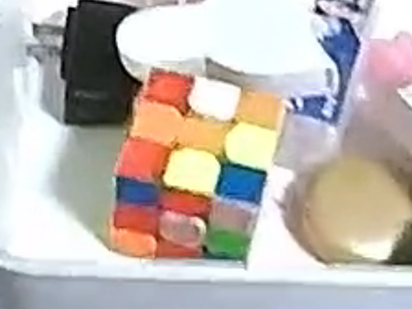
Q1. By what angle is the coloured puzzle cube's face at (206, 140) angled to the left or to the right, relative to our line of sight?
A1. Right by 7°

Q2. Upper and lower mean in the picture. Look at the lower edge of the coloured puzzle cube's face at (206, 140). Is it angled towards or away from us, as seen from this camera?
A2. Towards

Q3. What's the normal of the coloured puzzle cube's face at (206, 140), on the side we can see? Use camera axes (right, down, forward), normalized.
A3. (0.10, -0.60, -0.80)

